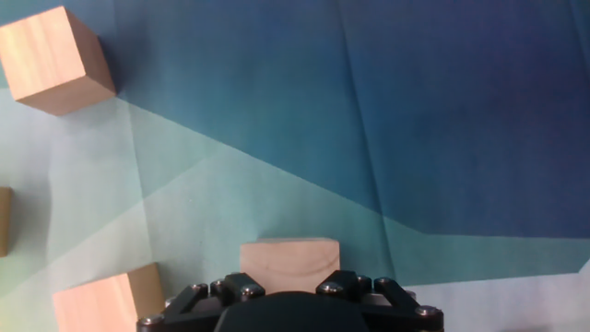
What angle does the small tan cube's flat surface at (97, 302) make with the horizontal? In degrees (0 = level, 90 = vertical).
2 degrees.

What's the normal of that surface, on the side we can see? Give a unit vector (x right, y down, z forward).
(0.00, -0.08, -1.00)

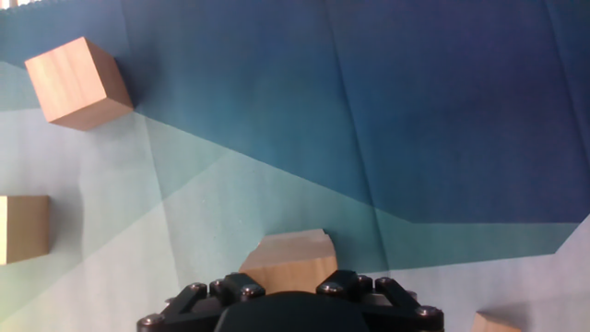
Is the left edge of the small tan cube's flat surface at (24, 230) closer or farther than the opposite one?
Closer.

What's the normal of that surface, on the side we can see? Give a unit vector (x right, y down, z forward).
(1.00, -0.04, -0.04)

